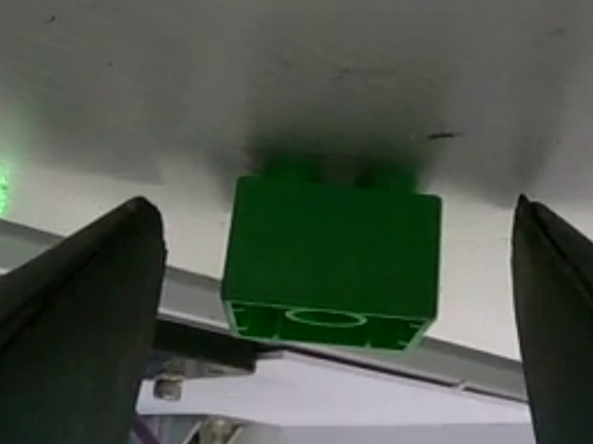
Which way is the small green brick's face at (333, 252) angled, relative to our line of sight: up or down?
up
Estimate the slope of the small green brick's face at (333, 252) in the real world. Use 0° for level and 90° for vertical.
89 degrees
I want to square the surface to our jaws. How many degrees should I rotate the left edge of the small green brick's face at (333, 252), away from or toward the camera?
turn it away from the camera by 3 degrees
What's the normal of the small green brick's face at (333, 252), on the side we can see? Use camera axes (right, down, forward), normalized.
(-0.02, -0.29, -0.96)
